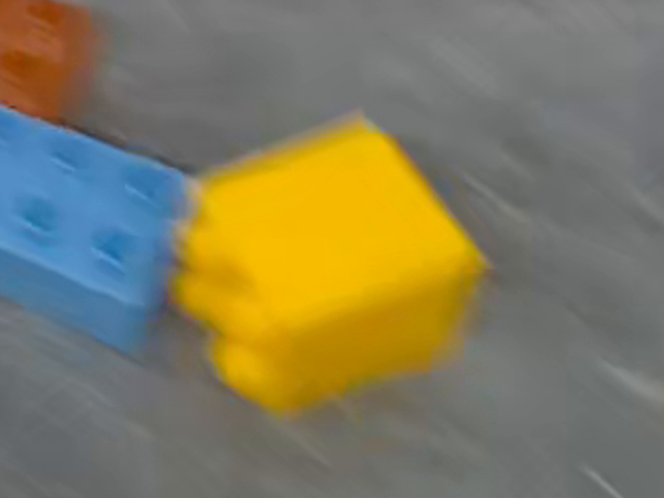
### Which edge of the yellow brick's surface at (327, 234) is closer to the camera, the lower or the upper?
Lower.

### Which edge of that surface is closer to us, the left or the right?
Left.

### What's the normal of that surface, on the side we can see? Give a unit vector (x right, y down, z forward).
[0.12, -0.55, -0.82]

